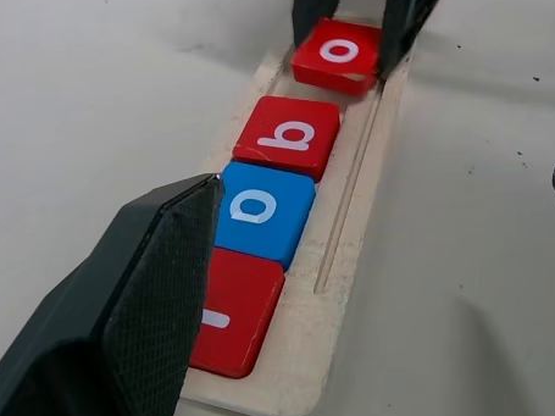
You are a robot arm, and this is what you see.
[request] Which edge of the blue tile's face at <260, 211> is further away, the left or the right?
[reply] The left edge.
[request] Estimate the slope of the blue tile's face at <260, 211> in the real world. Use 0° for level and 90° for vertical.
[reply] 1°.
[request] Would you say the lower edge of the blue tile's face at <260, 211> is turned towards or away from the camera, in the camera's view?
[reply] Towards the camera.
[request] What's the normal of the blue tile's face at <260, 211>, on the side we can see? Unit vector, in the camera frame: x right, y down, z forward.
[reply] (-0.13, -0.57, -0.81)
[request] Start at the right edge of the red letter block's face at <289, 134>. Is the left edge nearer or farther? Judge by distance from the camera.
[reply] Farther.
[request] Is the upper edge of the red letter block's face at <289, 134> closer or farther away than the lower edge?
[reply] Farther away.
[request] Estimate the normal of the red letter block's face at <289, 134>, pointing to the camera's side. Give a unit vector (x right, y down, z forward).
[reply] (-0.13, -0.58, -0.81)
